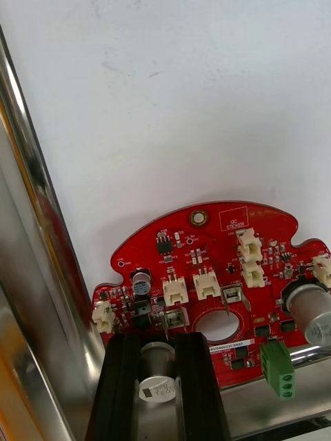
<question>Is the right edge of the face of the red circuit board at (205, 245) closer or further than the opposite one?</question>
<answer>Further</answer>
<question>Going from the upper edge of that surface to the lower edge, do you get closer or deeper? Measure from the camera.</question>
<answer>Deeper</answer>
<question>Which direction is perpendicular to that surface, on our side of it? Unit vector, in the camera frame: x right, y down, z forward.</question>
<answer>x=0.13, y=0.34, z=-0.93</answer>
